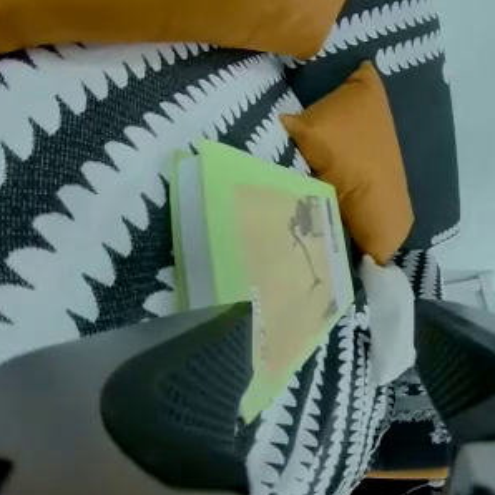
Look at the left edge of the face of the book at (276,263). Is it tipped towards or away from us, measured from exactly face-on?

towards us

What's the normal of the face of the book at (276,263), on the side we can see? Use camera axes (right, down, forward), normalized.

x=0.76, y=-0.11, z=-0.64

